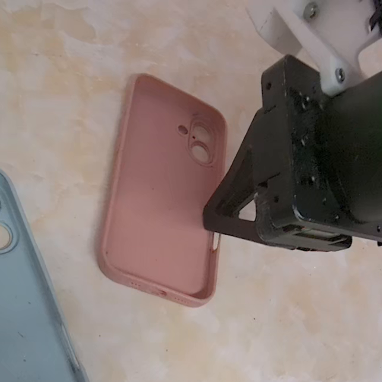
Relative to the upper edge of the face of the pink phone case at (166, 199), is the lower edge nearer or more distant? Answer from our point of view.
Nearer

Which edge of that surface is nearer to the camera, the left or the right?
Left

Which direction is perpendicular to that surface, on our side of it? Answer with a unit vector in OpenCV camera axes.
[0.46, -0.56, -0.69]

